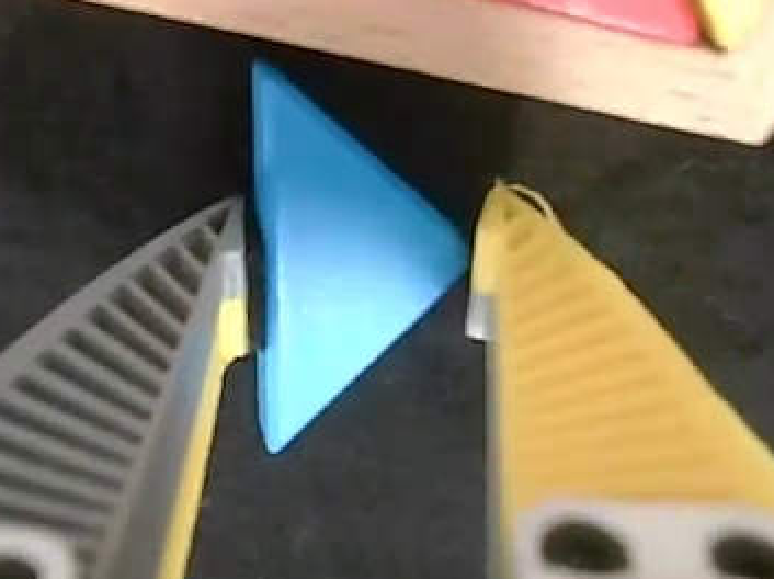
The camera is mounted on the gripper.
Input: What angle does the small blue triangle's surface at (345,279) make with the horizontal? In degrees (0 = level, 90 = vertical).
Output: 13 degrees
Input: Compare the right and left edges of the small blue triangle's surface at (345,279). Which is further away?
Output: Right
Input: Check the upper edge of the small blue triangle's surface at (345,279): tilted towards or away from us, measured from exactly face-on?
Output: Towards
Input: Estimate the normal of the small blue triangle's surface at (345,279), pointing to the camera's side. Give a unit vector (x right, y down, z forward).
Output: (0.22, 0.49, -0.85)
